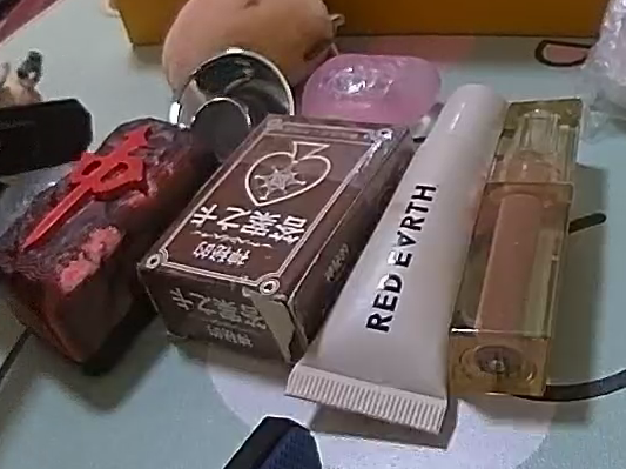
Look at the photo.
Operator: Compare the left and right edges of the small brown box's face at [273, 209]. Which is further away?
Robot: left
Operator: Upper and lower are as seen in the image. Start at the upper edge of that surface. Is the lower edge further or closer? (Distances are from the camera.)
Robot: closer
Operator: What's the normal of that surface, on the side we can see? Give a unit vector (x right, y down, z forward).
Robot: (-0.26, -0.74, -0.62)
